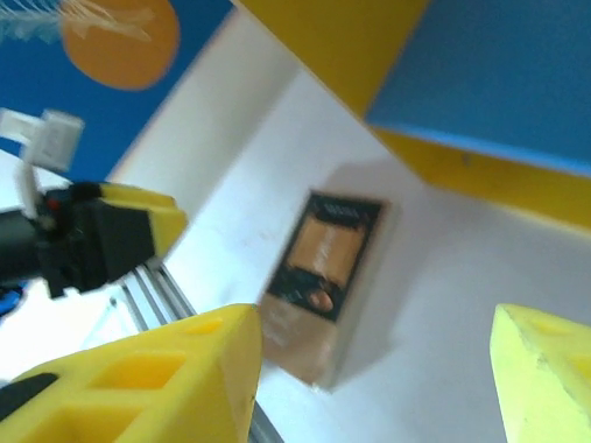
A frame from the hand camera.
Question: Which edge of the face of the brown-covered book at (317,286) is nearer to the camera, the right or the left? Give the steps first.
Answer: Normal (right, down, forward): [-0.68, -0.40, -0.61]
Result: right

